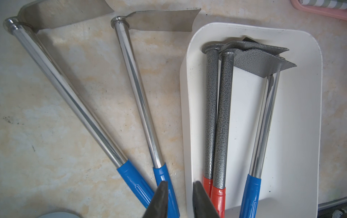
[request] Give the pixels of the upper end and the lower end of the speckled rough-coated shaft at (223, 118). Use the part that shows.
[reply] (228, 49) and (218, 188)
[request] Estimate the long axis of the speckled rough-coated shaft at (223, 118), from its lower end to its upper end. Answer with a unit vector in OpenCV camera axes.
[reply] (0.07, -1.00, 0.02)
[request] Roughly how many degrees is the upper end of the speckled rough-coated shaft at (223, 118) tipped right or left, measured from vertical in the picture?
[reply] 4° right
